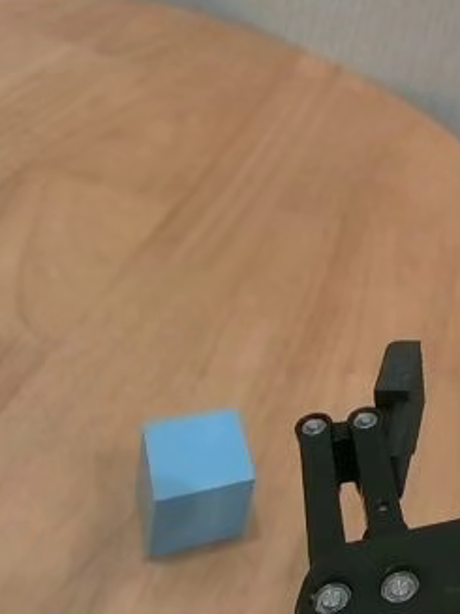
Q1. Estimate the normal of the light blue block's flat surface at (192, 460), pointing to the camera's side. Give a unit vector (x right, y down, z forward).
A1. [0.10, -0.73, -0.67]

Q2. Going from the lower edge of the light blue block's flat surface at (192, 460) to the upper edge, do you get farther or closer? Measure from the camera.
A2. Farther

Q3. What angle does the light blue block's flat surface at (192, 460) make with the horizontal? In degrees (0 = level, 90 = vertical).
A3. 0°

